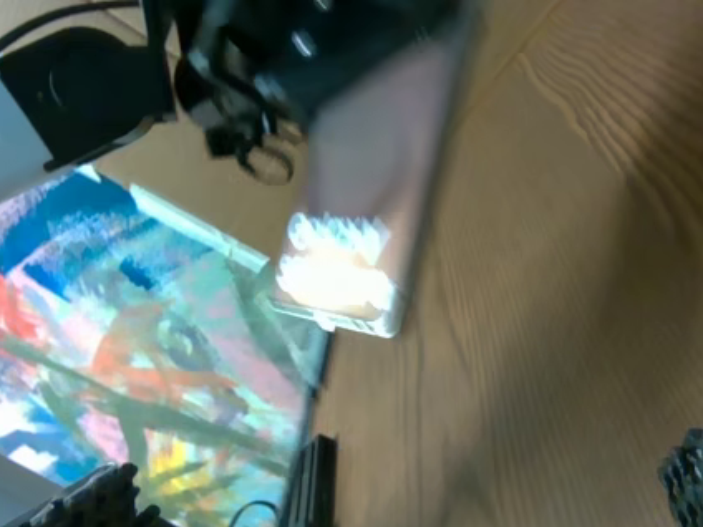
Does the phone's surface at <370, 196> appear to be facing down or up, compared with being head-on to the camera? Up.
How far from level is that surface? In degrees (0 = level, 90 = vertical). 27°.
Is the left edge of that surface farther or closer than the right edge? Farther.
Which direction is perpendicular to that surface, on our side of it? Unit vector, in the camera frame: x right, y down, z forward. x=-0.71, y=-0.23, z=-0.66
